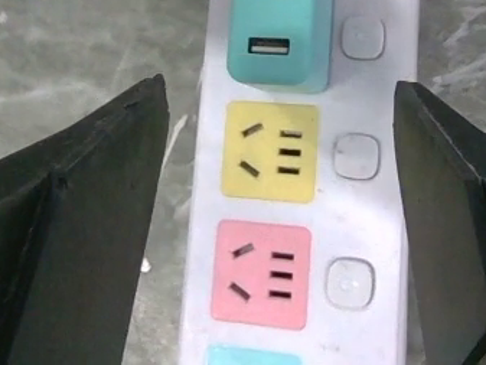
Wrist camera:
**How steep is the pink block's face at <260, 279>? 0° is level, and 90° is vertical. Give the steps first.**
Normal (right, down, forward): x=-0.27, y=0.07, z=-0.96
Up: x=-0.27, y=0.07, z=-0.96
Result: 0 degrees

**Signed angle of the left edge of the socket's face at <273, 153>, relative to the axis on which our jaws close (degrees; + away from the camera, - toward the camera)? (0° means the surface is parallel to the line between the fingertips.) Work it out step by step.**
Normal (right, down, forward): x=-0.27, y=0.07, z=-0.96
Line between the fingertips: x=0.99, y=0.01, z=-0.10
Result: 10

